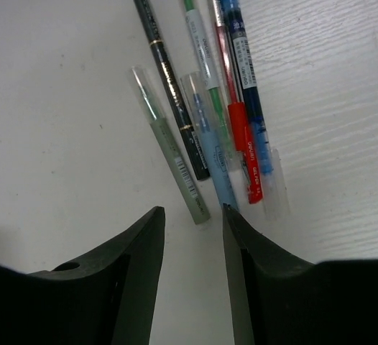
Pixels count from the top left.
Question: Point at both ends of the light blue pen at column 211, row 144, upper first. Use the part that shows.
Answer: column 190, row 73 and column 231, row 211

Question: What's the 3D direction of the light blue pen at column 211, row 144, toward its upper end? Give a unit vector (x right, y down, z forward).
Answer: [-0.29, -0.96, -0.04]

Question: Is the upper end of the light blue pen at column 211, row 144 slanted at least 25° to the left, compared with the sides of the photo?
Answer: no

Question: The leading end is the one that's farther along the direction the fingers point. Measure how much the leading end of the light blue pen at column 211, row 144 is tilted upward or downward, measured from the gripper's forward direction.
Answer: 44° up

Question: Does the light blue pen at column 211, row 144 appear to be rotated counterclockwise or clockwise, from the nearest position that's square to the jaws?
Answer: CCW

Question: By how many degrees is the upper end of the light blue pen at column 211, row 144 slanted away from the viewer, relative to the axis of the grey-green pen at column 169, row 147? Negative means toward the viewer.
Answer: -2

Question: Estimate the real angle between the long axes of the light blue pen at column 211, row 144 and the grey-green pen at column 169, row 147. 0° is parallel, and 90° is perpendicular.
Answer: 8°

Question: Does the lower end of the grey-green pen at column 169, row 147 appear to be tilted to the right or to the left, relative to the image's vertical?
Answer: right

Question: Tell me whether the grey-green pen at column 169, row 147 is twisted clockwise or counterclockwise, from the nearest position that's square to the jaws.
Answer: CCW

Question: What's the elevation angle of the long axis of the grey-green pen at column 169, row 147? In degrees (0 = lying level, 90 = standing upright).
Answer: 2°

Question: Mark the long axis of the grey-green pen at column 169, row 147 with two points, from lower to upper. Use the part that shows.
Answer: column 203, row 222 and column 133, row 67

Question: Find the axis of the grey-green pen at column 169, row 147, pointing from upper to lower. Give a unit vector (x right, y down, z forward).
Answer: [0.41, 0.91, -0.01]

